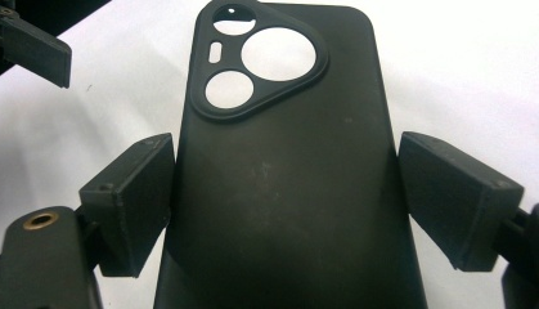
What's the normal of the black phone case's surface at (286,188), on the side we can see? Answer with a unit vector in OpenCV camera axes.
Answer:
(0.03, -0.37, -0.93)
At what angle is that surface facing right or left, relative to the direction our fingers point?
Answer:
1 degree right.
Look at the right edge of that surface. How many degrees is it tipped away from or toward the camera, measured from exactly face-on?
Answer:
5 degrees away from the camera.
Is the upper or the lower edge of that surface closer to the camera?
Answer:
The lower edge.
